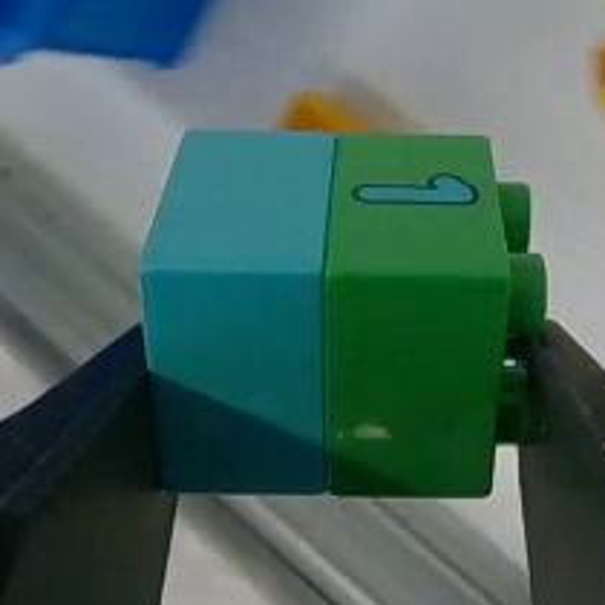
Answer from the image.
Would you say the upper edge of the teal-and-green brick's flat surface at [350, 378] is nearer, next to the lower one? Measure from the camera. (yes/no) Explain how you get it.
Normal (right, down, forward): (-0.09, 0.55, -0.83)
Result: Yes
